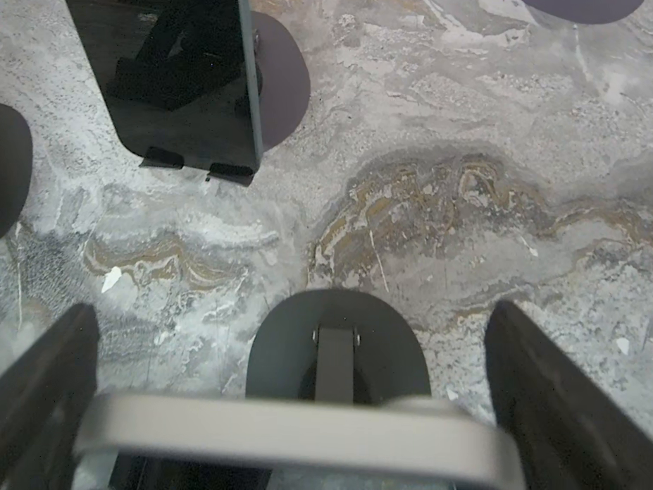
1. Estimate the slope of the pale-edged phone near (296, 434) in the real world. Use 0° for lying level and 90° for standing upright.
2 degrees.
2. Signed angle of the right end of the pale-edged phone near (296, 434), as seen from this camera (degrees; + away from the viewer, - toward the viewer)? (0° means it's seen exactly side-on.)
-5
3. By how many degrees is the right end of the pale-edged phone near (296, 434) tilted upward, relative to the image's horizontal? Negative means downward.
-4
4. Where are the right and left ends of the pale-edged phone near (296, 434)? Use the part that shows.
(518, 450) and (81, 418)
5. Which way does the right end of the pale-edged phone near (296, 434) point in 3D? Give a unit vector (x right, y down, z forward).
[1.00, 0.02, -0.03]
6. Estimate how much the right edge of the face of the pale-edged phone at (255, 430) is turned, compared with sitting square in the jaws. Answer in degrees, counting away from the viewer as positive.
-6
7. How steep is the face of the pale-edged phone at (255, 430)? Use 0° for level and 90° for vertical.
10 degrees.
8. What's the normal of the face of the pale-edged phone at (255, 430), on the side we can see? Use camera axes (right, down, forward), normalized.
[-0.04, -0.22, -0.97]
